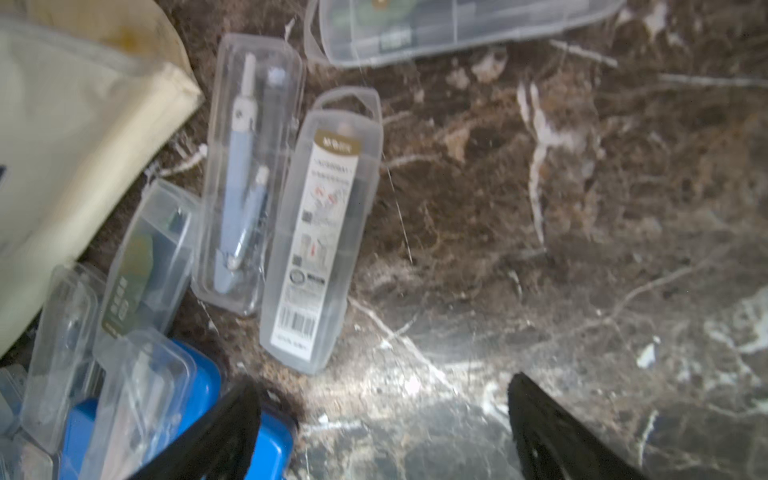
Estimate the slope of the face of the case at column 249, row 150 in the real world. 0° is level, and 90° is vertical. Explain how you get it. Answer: Normal (right, down, forward): x=-0.13, y=0.15, z=-0.98
Up: x=-0.22, y=0.10, z=-0.97
Result: 6 degrees
